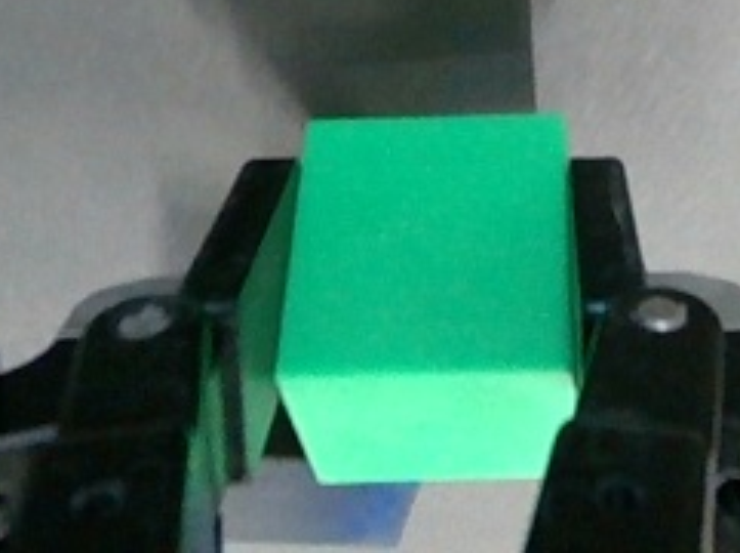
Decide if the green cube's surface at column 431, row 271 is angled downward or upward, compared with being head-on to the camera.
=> upward
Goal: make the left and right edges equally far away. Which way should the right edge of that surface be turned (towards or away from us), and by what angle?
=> turn it 4° away from us
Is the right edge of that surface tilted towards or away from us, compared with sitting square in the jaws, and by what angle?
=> 1° away from us
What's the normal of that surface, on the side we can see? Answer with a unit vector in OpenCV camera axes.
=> x=-0.09, y=-0.46, z=-0.88
